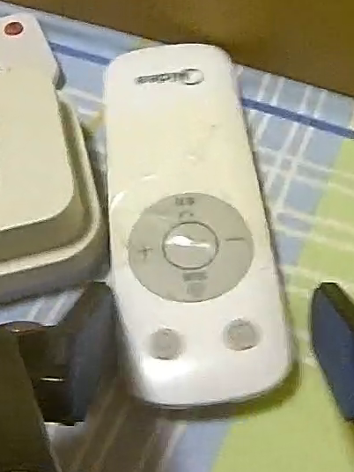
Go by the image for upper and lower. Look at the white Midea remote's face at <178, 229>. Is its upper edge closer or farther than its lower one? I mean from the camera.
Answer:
Farther
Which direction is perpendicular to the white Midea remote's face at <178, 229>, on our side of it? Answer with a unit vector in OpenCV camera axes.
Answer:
(-0.05, -0.50, -0.86)
